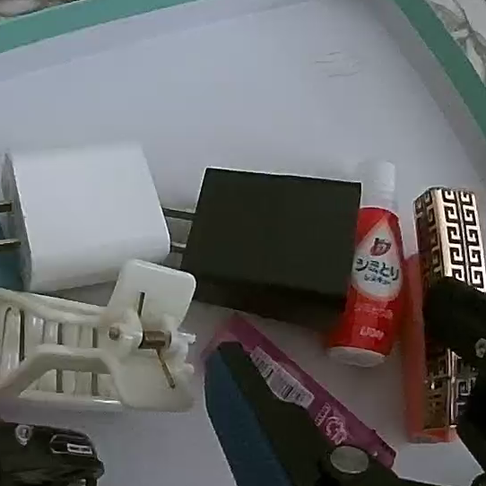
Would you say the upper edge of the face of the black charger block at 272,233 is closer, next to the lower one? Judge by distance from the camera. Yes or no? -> No
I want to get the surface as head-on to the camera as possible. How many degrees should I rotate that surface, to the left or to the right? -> 0°
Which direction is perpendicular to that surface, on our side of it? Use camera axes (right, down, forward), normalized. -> (-0.04, -0.41, -0.91)
